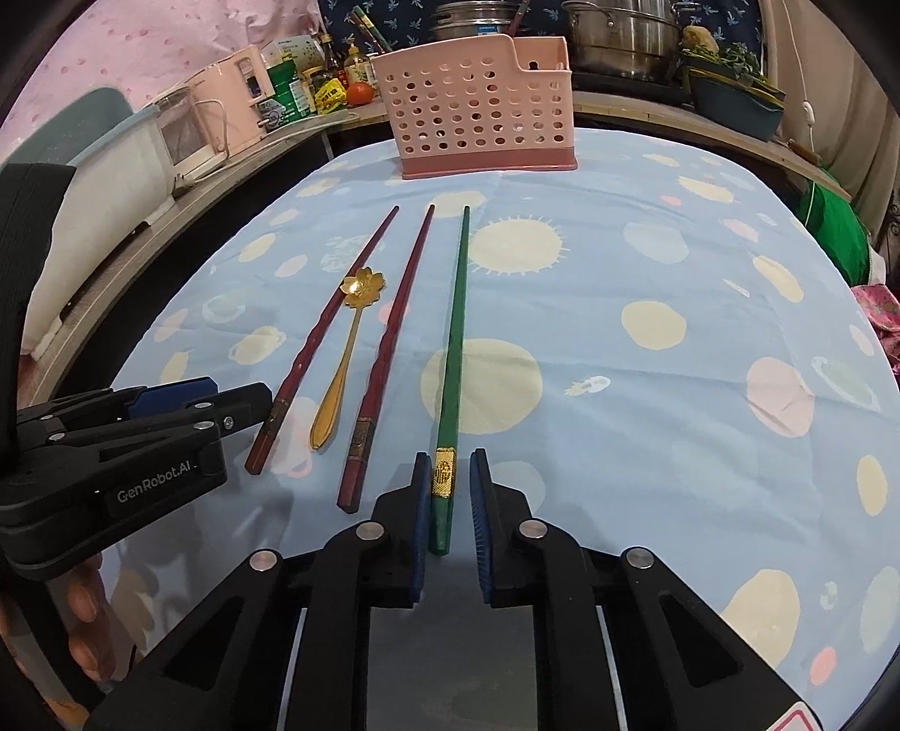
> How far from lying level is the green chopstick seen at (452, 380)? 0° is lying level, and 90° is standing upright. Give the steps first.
Ends: upper (467, 206); lower (437, 555)
Axis, lower to upper (right, down, forward): [0.07, -0.77, 0.63]
Up: [-0.18, -0.62, -0.76]
Result: 1°
